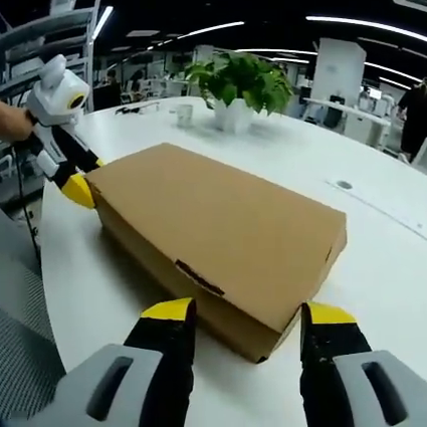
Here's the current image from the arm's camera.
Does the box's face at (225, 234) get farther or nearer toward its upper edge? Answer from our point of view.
farther
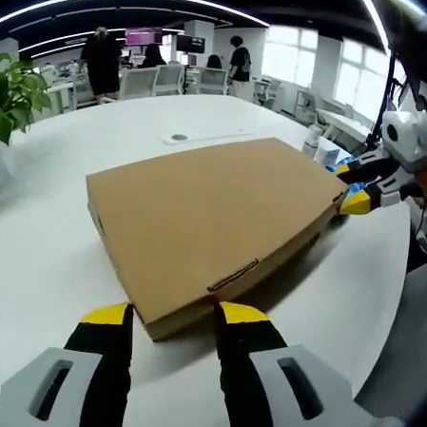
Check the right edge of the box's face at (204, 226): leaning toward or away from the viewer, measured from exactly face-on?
away
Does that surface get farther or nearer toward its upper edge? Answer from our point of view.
farther
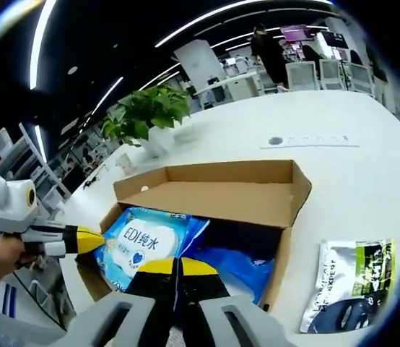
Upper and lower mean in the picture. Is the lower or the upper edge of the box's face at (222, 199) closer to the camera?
lower
